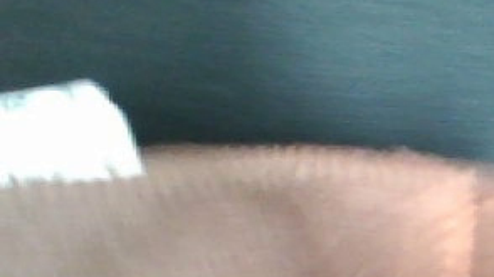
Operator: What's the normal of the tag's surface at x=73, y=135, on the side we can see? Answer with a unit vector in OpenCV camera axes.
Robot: [0.34, -0.02, -0.94]
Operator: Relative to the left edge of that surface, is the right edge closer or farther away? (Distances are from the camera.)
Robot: farther away
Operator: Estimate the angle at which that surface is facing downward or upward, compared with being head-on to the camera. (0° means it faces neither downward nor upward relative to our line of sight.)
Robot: 1 degree upward
